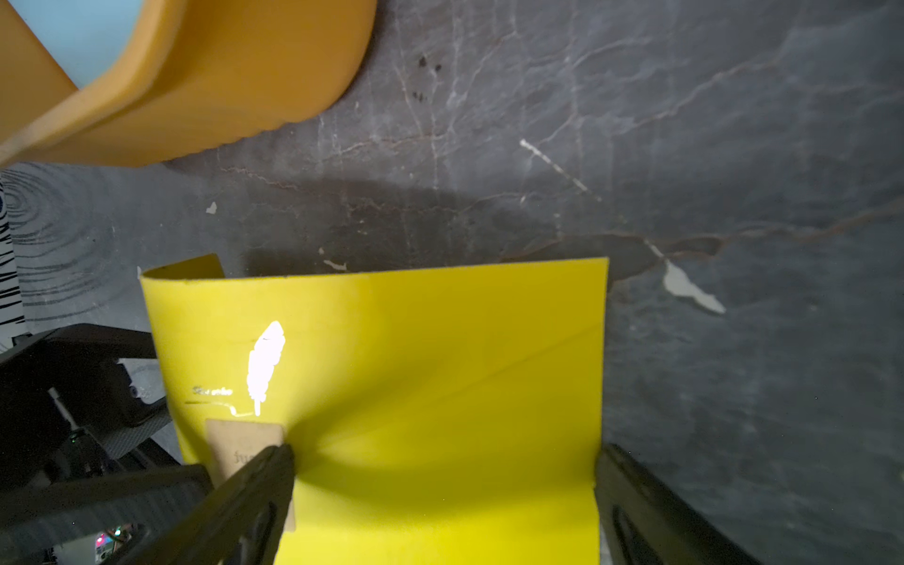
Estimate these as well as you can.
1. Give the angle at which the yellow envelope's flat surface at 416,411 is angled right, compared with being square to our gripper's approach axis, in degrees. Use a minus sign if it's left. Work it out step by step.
Normal (right, down, forward): x=-0.02, y=0.14, z=-0.99
Fingers: x=-0.02, y=-0.45, z=0.89
Result: -2
